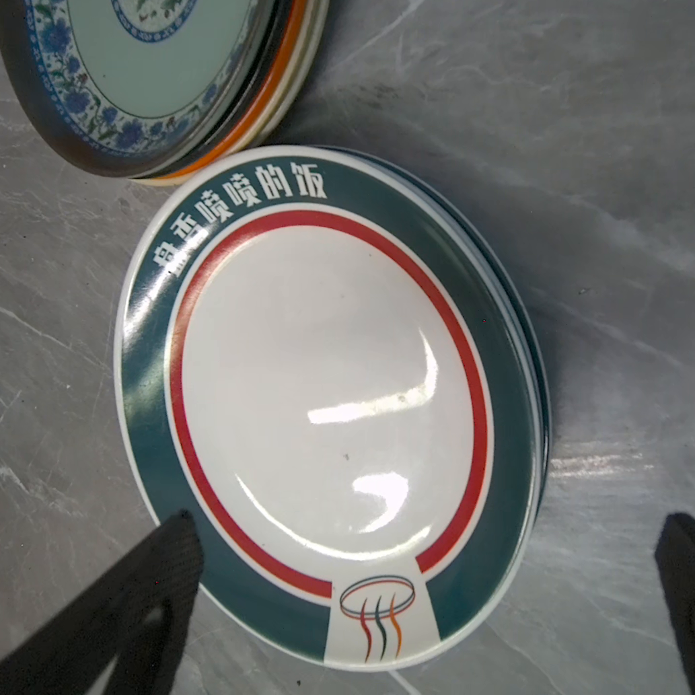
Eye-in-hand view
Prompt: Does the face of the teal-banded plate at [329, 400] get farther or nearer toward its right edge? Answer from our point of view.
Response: Nearer.

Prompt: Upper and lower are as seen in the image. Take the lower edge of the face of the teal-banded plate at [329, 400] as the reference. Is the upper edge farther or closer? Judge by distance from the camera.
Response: Closer.

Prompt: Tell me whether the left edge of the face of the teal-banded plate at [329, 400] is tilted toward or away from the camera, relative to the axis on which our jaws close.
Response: Away.

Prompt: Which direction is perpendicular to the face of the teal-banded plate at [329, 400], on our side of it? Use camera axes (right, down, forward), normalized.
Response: [-0.51, 0.26, -0.82]

